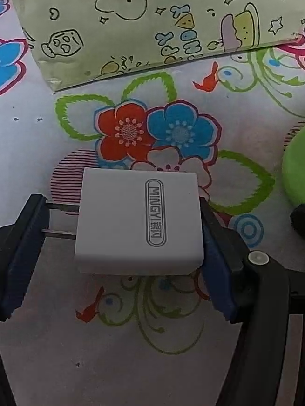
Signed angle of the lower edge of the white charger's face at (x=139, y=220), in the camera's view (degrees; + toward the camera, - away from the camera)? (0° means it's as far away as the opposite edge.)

19

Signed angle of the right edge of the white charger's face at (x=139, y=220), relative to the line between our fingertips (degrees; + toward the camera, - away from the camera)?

0

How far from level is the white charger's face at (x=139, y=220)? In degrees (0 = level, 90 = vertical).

9 degrees.

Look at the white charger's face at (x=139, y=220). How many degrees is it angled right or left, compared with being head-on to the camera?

6 degrees right.

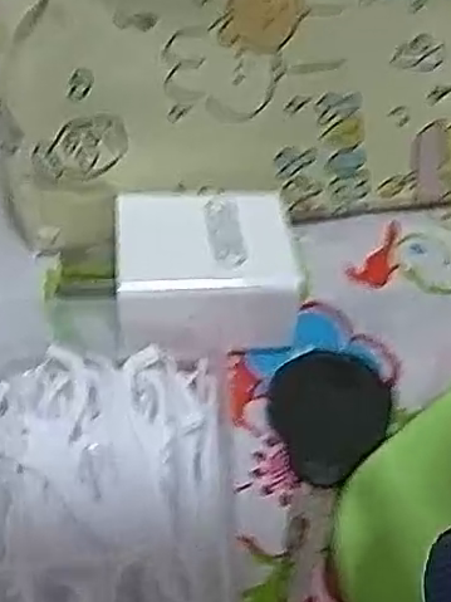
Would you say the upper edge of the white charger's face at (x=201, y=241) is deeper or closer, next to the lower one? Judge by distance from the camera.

Deeper.

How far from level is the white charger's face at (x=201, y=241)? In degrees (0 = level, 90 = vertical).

1 degree.

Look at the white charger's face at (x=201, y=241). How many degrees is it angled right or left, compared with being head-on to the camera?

5 degrees right.

